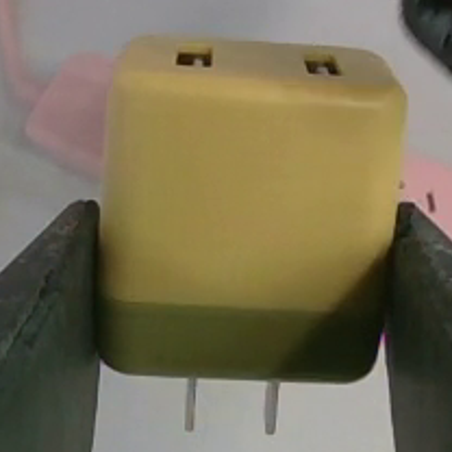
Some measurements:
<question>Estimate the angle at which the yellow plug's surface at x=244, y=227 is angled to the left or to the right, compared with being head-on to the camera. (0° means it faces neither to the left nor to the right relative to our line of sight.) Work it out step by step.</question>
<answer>Normal (right, down, forward): x=-0.04, y=0.36, z=-0.93
Result: 1° left.</answer>
